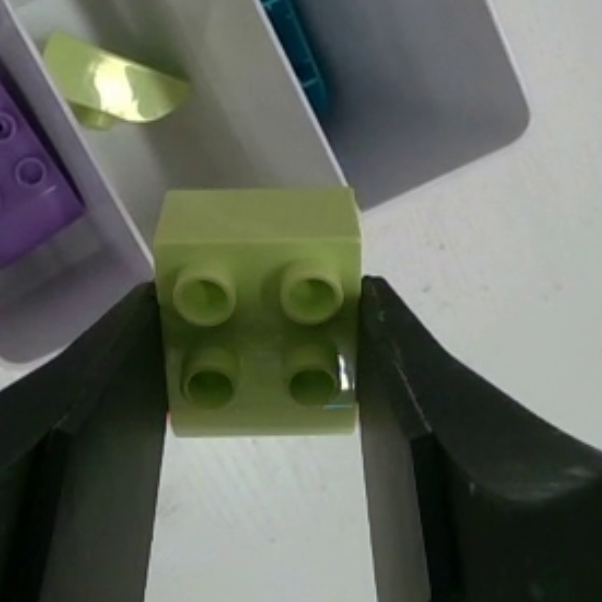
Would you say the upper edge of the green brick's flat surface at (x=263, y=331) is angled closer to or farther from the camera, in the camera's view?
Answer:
closer to the camera
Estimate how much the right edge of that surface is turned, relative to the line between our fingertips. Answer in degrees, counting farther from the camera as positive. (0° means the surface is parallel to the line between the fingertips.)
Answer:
1
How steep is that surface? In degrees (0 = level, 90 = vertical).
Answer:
29 degrees
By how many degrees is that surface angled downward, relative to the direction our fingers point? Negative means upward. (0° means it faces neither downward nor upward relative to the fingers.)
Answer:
-27
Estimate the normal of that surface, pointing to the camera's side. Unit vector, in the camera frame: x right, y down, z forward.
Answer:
[0.03, 0.50, -0.86]
